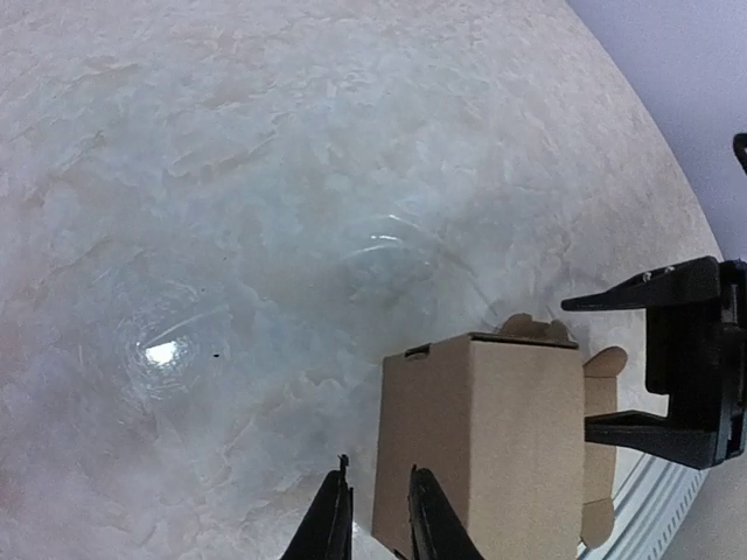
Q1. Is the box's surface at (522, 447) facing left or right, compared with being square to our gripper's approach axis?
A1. right

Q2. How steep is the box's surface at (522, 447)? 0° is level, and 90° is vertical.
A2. 5 degrees

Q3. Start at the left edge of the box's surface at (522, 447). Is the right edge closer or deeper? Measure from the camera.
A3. deeper

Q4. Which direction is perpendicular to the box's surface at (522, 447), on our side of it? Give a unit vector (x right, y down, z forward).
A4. [0.27, -0.28, -0.92]

